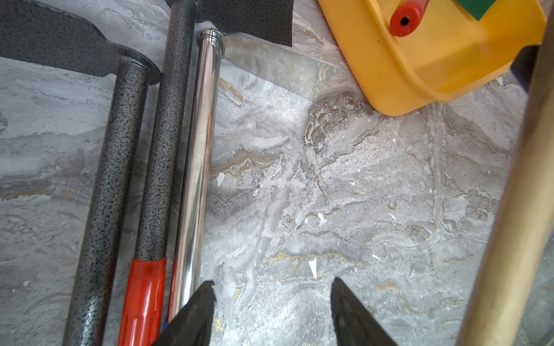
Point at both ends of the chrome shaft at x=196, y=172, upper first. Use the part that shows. x=213, y=28 and x=179, y=319
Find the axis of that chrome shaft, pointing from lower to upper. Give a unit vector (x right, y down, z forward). (0.04, -0.98, 0.21)
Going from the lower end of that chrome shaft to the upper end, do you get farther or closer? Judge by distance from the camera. farther
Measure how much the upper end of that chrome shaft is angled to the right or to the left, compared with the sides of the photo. right by 7 deg
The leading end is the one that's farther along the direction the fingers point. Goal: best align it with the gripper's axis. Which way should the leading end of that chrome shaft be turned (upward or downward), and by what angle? turn it down by 52 deg
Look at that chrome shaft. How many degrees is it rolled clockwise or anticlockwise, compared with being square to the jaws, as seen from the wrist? clockwise by 4 deg
